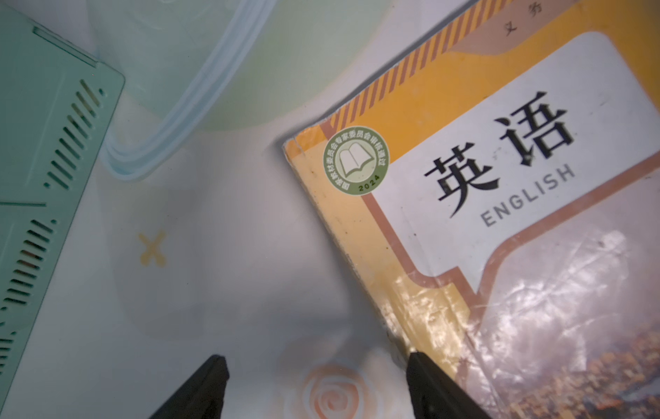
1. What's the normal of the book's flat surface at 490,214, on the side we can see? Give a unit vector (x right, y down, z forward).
[-0.16, 0.00, -0.99]
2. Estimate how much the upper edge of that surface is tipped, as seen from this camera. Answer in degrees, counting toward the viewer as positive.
1
